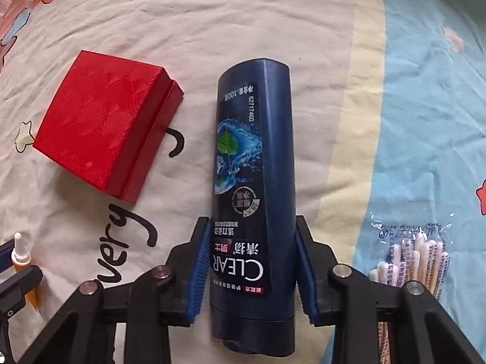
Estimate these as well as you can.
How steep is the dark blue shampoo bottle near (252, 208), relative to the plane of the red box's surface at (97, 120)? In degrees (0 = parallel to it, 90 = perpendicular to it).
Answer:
1 degree.
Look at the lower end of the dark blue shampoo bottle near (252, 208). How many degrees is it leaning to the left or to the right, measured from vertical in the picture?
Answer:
To the left by 1 degree.
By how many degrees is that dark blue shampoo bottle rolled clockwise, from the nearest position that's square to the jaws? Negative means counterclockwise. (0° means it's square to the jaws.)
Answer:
1
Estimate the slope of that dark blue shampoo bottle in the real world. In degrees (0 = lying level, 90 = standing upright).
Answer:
0 degrees.
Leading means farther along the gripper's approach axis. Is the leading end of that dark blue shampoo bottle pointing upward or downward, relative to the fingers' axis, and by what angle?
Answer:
Upward by 62 degrees.
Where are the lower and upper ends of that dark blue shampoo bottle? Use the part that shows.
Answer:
(251, 357) and (253, 58)
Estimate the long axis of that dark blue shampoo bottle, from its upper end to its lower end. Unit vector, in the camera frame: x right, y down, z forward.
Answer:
[-0.02, 0.99, -0.14]
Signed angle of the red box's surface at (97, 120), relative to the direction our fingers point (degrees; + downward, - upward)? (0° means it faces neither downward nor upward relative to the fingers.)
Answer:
-27
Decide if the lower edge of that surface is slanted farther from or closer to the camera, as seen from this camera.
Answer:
Closer to the camera.
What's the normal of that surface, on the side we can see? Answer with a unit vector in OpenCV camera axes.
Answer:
[-0.05, -0.12, -0.99]
